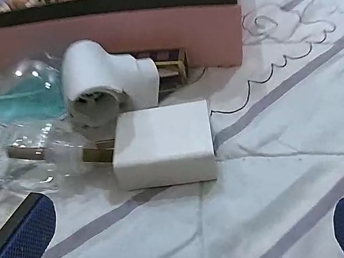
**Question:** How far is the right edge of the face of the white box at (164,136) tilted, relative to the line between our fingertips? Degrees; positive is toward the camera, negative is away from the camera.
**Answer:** 6

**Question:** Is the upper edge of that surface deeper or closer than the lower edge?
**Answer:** deeper

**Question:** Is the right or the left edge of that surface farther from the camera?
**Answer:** left

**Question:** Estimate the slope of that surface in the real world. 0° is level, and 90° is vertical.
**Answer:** 0°

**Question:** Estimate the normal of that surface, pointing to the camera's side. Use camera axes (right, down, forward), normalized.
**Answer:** x=-0.15, y=-0.61, z=-0.78

